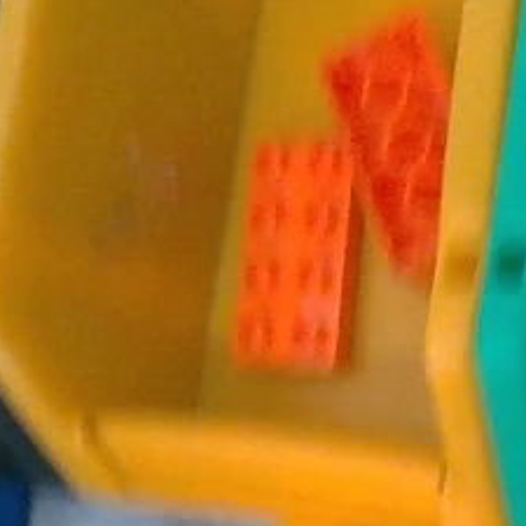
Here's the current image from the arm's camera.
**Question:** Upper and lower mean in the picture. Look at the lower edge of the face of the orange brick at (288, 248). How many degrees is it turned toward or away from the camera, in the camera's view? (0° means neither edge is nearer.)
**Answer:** Toward the camera by 19°.

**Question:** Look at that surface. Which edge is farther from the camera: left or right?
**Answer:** The left edge.

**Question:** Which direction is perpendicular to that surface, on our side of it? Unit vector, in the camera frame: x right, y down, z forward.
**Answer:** (-0.48, -0.28, -0.83)

